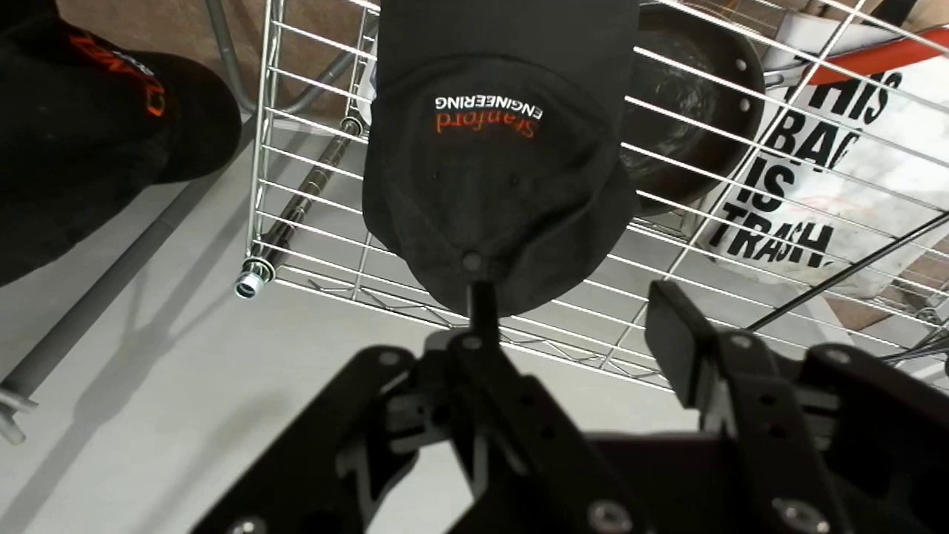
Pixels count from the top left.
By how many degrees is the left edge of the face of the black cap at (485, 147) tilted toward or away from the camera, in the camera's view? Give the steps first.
Normal (right, down, forward): (-0.05, 0.45, -0.89)
Result: Away from the camera by 2 deg

